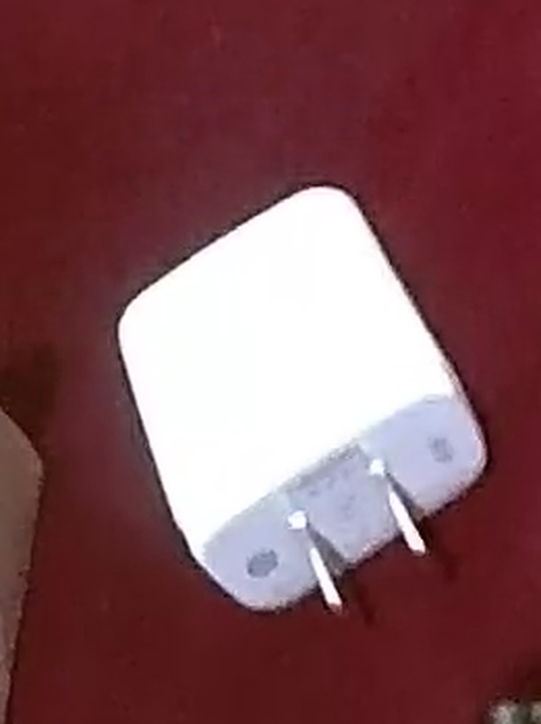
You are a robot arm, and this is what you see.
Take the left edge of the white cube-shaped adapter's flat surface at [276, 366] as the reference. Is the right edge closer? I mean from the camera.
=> yes
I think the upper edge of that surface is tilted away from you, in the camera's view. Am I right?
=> yes
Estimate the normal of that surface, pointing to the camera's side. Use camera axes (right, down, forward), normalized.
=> (-0.44, -0.57, -0.70)
